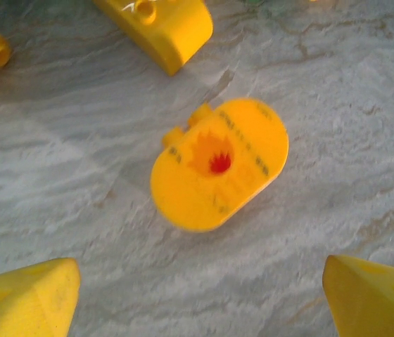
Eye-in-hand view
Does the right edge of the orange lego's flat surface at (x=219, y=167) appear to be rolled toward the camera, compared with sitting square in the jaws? no
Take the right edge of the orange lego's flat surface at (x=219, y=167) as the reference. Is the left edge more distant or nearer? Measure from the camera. nearer
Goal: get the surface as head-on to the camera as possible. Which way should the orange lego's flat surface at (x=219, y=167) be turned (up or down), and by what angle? turn it 1° up
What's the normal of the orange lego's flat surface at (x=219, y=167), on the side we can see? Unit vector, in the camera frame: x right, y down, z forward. (0.14, 0.01, -0.99)
